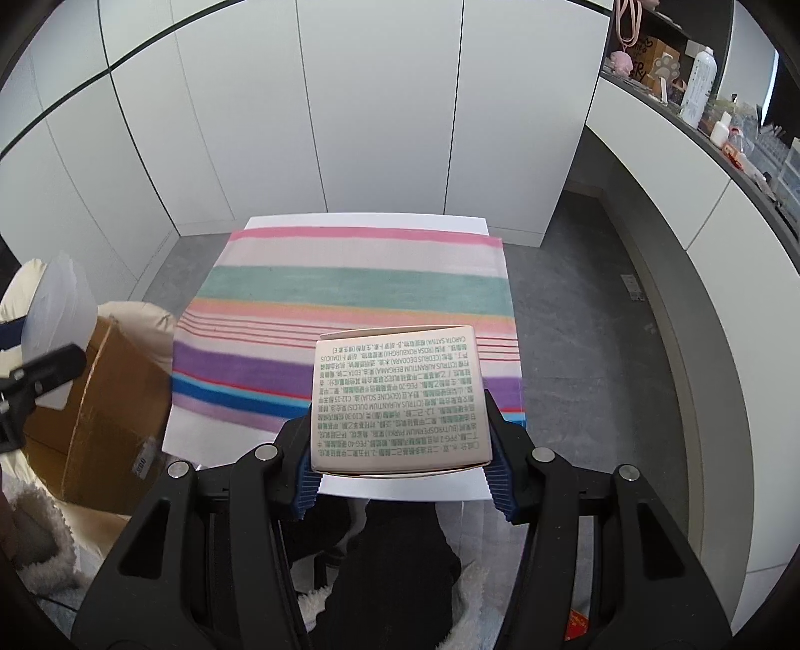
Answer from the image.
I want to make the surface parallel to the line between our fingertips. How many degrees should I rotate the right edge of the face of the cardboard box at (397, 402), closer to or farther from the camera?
Turn it 10° farther from the camera
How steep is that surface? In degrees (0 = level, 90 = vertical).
11°
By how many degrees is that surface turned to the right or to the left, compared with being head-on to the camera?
10° to the left
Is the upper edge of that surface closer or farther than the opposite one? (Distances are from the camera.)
Farther
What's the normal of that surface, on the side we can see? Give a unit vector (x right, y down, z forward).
x=-0.16, y=-0.44, z=-0.89
